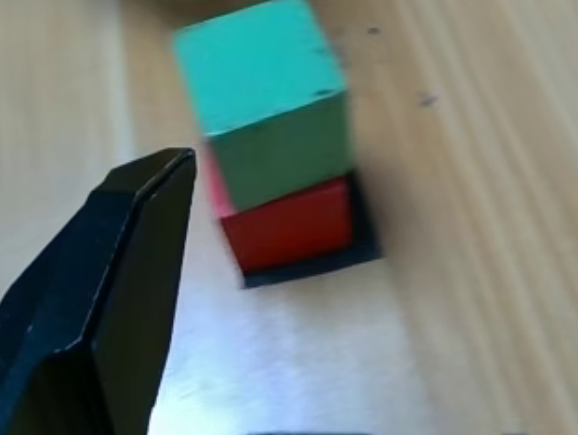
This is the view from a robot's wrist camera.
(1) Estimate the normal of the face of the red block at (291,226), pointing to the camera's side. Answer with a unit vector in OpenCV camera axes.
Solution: [0.22, 0.82, -0.53]
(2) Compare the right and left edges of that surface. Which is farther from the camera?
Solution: The right edge
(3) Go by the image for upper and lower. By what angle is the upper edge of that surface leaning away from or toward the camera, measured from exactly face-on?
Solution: 58° toward the camera
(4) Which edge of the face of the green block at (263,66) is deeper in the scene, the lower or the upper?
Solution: The upper edge
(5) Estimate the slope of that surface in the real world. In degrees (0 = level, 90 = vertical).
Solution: 2°
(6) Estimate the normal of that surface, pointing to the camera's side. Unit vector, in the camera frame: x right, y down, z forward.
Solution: [-0.15, -0.50, -0.85]
